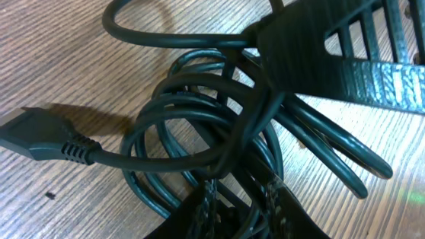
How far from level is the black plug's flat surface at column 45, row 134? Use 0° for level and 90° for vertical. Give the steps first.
Normal (right, down, forward): (-0.02, -0.55, -0.83)
Up: (0.39, -0.07, -0.92)
Result: 37 degrees

